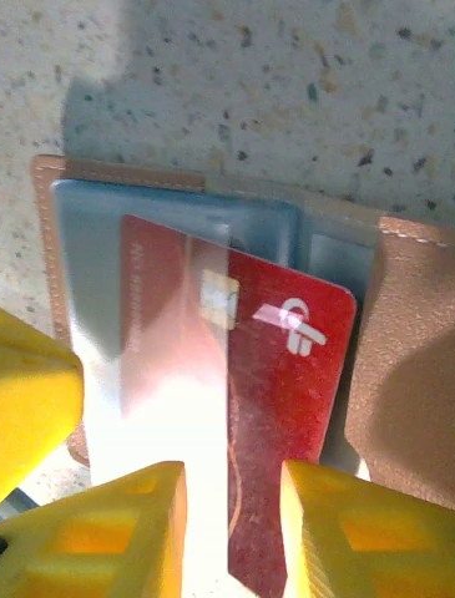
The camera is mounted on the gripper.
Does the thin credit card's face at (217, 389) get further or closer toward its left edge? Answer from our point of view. Further.
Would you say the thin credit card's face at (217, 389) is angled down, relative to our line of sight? Yes.
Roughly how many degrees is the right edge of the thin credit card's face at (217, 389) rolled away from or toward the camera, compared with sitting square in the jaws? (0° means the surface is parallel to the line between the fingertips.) Toward by 33°.
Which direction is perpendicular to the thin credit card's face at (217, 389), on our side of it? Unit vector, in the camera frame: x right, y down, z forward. x=-0.55, y=0.32, z=-0.77
